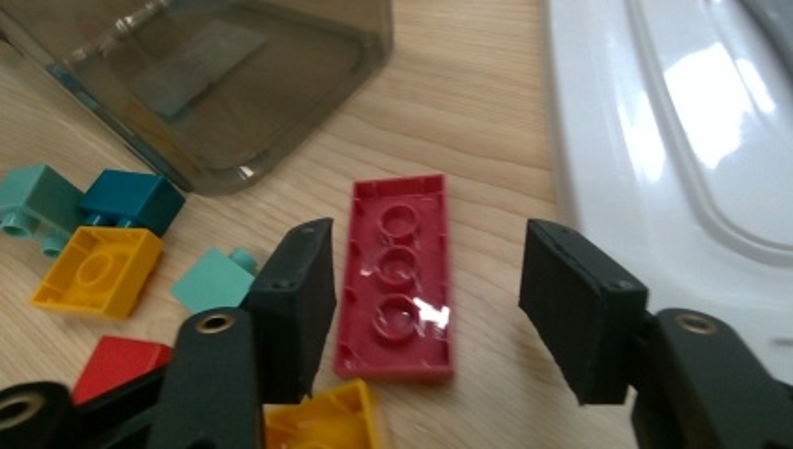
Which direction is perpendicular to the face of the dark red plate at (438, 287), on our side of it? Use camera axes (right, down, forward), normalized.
x=-0.16, y=-0.55, z=-0.82
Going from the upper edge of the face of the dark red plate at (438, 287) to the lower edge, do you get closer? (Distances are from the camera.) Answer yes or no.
Yes.
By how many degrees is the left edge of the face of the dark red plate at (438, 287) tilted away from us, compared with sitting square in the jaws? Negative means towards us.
10
